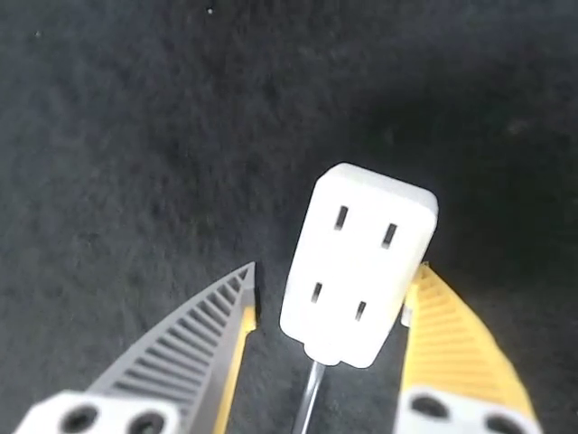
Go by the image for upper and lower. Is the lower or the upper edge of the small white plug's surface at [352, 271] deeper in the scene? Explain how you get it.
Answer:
Normal (right, down, forward): x=-0.36, y=0.29, z=-0.89
Result: the lower edge
